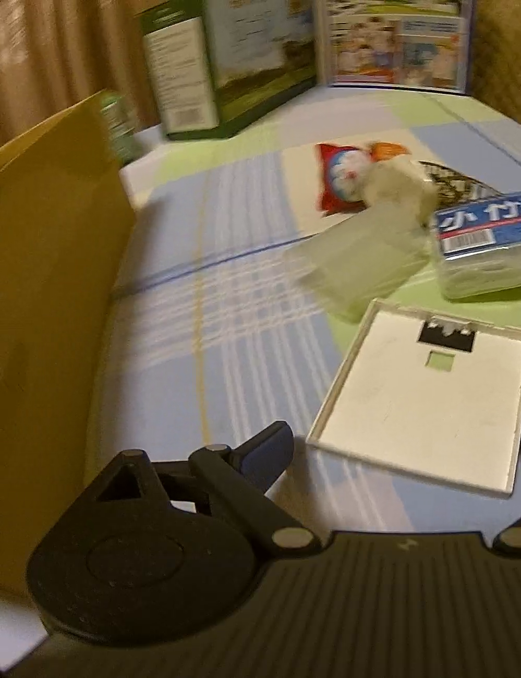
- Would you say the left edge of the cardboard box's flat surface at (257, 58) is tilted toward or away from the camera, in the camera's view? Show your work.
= Normal (right, down, forward): [0.84, 0.22, -0.49]
Result: toward
